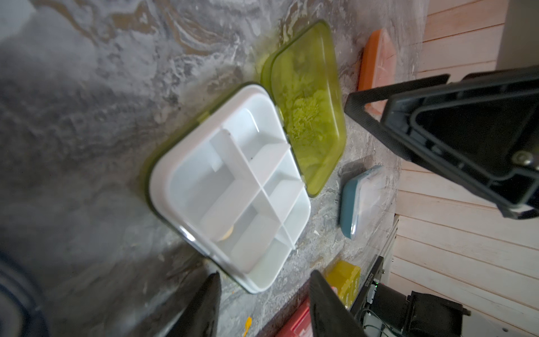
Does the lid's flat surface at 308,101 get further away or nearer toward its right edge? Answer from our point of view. further away
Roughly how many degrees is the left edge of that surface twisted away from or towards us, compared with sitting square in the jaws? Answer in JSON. {"direction": "towards", "degrees": 45}
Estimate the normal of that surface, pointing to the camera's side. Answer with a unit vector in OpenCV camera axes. [0.72, 0.16, -0.67]
